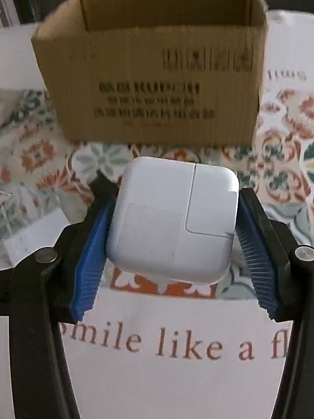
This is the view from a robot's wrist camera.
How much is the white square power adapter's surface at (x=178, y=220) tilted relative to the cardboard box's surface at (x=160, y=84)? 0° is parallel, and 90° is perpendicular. 76°
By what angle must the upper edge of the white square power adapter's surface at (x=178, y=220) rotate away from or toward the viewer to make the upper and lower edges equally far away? turn it 13° toward the viewer
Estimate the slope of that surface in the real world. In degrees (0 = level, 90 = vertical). 16°
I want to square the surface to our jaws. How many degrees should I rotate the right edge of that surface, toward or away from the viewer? 0°
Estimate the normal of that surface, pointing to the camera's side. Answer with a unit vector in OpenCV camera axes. (-0.05, -0.26, -0.96)
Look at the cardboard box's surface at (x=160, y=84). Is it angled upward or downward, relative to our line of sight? down
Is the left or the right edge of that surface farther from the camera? left
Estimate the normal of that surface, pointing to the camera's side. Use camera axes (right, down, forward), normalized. (-0.14, 0.87, -0.47)
